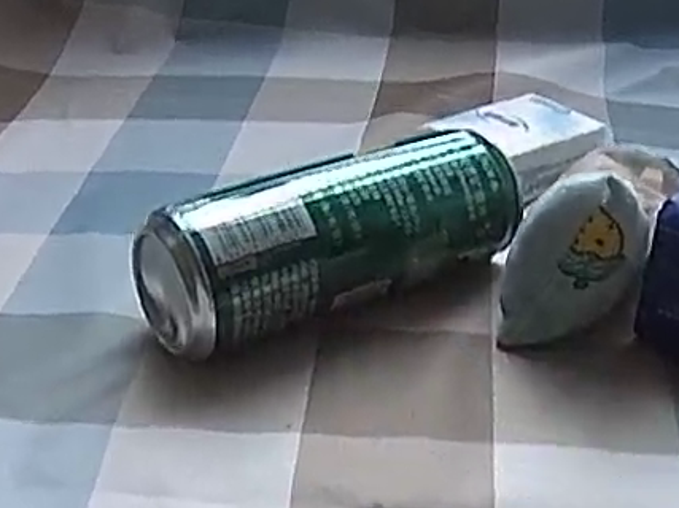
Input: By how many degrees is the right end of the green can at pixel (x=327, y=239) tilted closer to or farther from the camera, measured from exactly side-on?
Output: 29° farther
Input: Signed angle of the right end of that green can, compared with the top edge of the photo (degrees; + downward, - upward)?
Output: -19
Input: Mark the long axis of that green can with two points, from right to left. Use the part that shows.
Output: (x=518, y=177) and (x=140, y=308)
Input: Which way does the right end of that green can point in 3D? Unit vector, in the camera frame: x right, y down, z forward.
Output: x=0.83, y=-0.29, z=0.48
